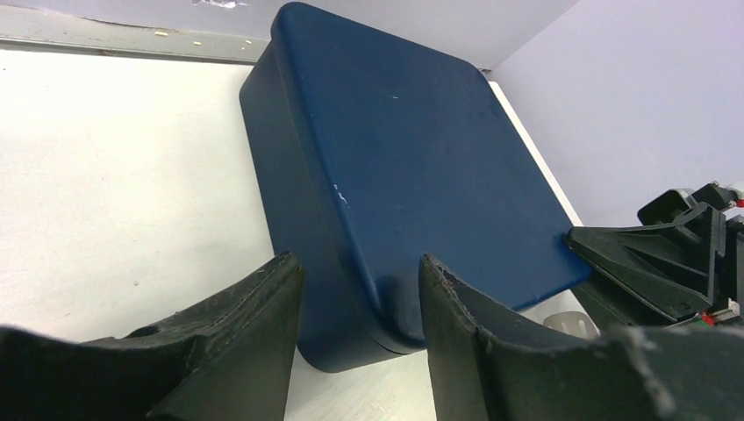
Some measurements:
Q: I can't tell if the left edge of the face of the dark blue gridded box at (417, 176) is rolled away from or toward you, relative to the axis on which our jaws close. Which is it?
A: toward
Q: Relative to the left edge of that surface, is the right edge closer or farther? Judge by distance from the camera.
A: farther
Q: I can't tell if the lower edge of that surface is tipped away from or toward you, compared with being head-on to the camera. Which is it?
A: toward
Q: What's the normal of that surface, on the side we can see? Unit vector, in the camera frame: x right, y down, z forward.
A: x=0.56, y=-0.47, z=-0.68
